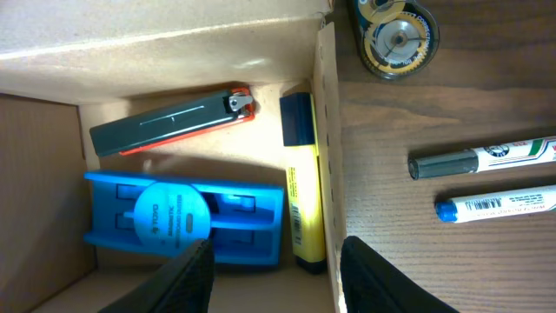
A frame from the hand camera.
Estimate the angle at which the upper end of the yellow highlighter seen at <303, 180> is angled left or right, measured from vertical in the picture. Left by 5°.
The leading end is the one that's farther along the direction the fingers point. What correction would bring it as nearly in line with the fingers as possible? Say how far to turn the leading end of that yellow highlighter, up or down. Turn it down by 68°.
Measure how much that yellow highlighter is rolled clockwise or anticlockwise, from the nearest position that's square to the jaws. Anticlockwise by 6°.
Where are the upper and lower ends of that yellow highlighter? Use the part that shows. <296, 93> and <311, 273>
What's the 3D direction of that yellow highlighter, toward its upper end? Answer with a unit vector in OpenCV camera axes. (-0.09, -1.00, -0.04)
